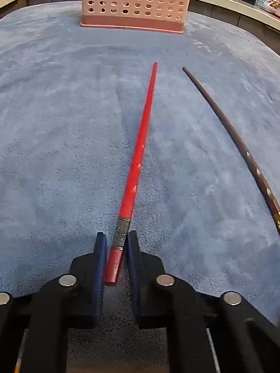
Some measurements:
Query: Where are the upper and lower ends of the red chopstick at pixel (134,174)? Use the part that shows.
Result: (156,62) and (109,285)
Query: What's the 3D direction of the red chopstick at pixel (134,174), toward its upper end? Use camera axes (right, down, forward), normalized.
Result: [0.16, -0.84, 0.52]
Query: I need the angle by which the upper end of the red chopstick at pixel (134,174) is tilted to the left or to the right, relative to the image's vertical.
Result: 12 degrees right.
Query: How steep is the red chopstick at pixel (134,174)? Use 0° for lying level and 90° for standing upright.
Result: 0 degrees.
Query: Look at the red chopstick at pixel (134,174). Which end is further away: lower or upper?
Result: Upper.
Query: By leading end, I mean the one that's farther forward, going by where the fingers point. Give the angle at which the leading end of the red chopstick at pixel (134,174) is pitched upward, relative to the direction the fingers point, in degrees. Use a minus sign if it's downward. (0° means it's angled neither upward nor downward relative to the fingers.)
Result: 43
